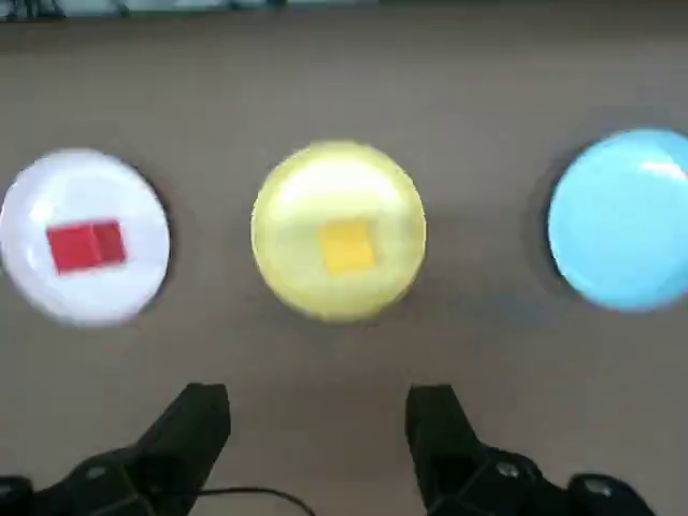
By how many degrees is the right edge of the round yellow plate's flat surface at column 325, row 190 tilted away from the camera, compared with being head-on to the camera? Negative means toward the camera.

-3

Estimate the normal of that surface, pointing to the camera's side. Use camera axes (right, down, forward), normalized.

[-0.01, 0.12, -0.99]

